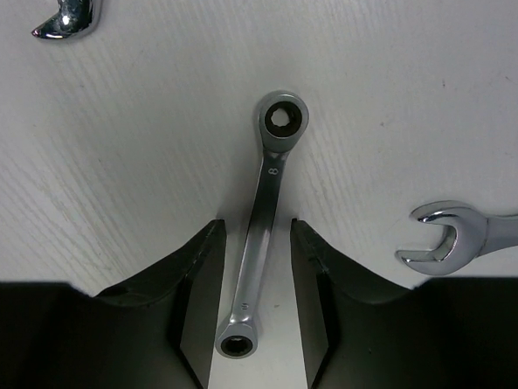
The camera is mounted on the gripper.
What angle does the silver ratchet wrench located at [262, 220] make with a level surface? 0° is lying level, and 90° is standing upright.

1°

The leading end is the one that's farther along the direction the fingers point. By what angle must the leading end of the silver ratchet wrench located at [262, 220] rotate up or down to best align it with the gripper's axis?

turn it down by 68°

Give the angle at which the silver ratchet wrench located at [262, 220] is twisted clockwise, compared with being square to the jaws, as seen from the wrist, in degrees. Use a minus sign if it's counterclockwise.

11

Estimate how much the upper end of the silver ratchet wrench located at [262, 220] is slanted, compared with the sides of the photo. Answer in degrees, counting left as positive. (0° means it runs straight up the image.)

-11

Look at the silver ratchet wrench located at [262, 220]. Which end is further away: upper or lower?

the lower end

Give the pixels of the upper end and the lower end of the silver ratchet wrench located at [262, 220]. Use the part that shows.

[287, 92] and [233, 358]

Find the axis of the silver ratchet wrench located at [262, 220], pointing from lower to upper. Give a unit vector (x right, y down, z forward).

[0.16, -0.86, -0.49]

